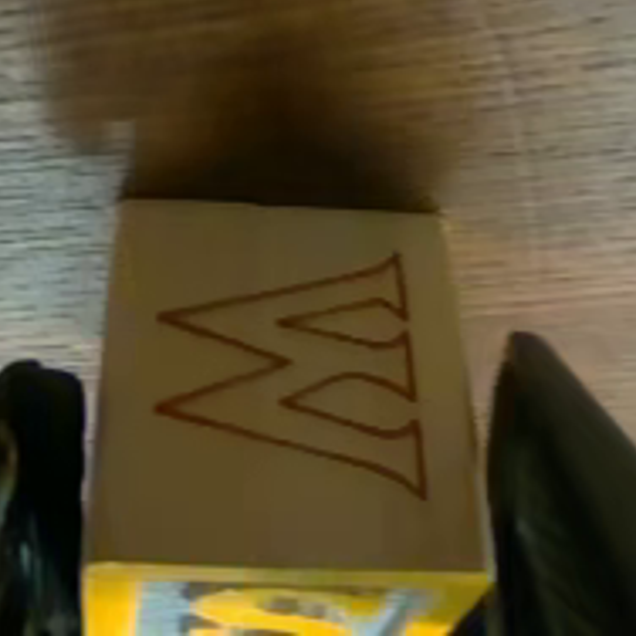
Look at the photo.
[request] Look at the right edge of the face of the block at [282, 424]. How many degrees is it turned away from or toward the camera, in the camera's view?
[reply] 6 deg away from the camera.
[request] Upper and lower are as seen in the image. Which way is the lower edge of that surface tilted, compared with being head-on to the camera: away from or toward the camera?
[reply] Toward the camera.
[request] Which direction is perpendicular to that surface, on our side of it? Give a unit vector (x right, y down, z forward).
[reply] x=0.12, y=-0.46, z=-0.88
